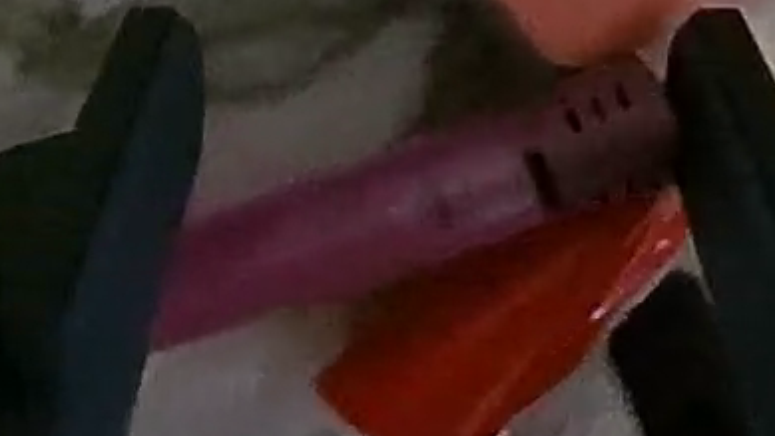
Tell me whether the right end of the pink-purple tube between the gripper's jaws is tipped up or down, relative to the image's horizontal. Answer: Up
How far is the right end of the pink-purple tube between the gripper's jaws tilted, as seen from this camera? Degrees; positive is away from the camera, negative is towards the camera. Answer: -4
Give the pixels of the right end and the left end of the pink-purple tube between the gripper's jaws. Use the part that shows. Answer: <670, 108> and <138, 300>
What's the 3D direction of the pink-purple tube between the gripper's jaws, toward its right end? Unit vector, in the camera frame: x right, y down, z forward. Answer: x=0.94, y=-0.35, z=-0.08
